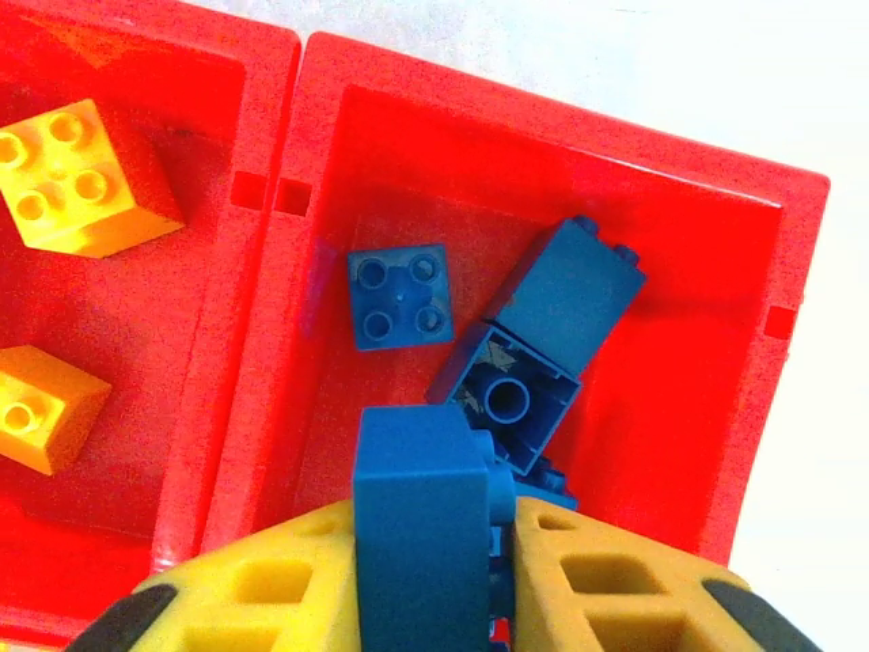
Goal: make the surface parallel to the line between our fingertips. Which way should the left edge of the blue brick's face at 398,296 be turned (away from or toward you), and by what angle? turn it away from me by 3°
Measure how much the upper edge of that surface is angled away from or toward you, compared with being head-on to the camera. toward me by 1°
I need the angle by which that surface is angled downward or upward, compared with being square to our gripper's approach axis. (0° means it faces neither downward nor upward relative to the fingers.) upward by 22°
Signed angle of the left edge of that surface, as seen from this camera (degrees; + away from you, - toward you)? 0
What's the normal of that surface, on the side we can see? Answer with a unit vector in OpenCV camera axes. (0.06, 0.07, -1.00)
